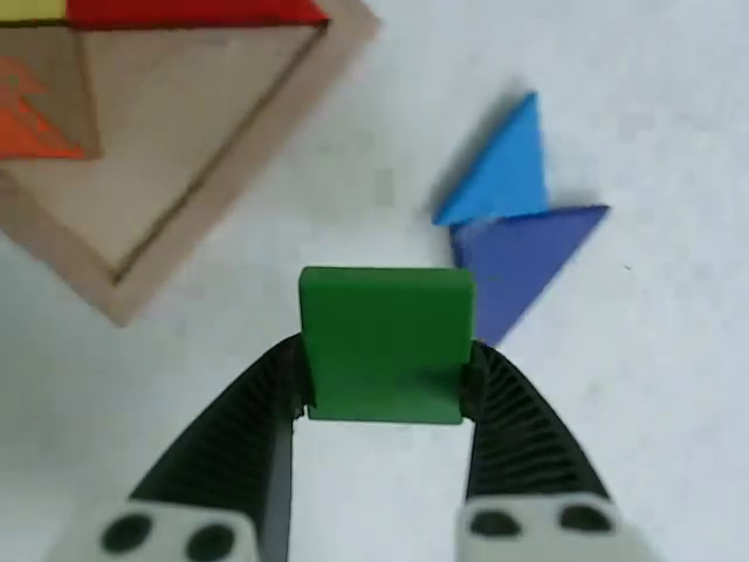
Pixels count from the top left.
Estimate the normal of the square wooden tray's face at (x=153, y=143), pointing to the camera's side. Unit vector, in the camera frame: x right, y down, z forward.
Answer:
x=0.00, y=0.22, z=-0.97
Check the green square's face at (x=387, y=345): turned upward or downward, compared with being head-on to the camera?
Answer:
Downward
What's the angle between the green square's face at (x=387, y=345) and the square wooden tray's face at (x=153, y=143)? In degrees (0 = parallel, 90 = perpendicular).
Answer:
12 degrees
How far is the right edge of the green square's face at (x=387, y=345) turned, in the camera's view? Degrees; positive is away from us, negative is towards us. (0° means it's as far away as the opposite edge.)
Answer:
-1
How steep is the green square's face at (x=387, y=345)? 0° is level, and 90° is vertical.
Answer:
11 degrees
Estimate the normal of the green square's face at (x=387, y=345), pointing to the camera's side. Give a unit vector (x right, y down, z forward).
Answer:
x=-0.04, y=0.42, z=-0.91
